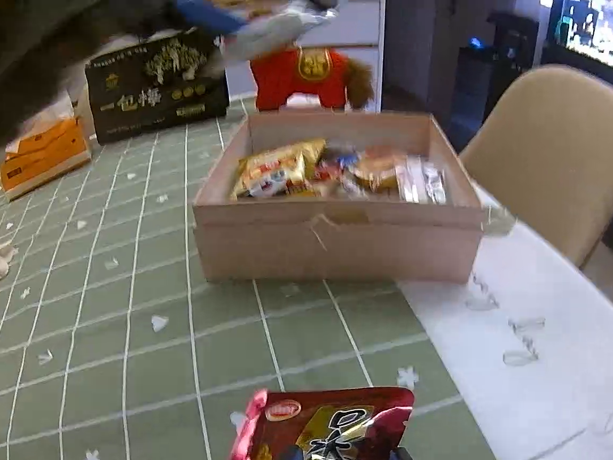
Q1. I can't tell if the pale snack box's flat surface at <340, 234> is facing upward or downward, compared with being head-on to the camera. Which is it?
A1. downward

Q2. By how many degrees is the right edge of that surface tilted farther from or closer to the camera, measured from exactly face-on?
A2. 0°

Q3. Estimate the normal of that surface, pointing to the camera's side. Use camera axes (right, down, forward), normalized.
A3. x=-0.07, y=0.52, z=-0.85

